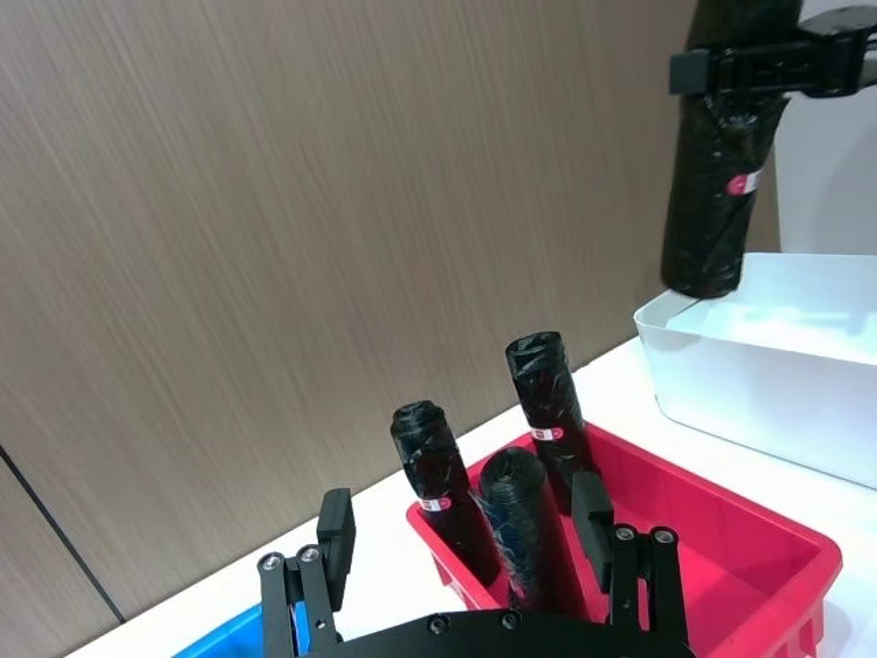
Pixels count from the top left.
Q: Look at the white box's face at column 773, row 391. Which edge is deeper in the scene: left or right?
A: left
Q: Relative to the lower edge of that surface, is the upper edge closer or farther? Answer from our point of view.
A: closer
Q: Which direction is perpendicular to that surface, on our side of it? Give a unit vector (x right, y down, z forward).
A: (-0.80, 0.48, -0.36)
